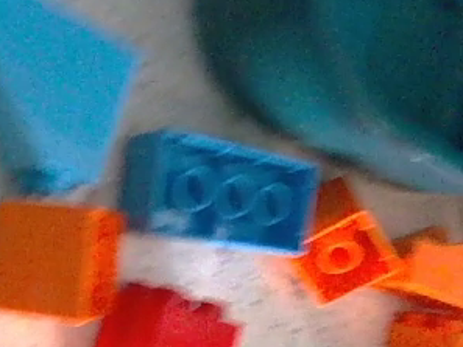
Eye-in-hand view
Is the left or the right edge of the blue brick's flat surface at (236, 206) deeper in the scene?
Right
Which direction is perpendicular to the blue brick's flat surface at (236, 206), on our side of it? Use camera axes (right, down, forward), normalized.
x=0.62, y=-0.06, z=-0.78
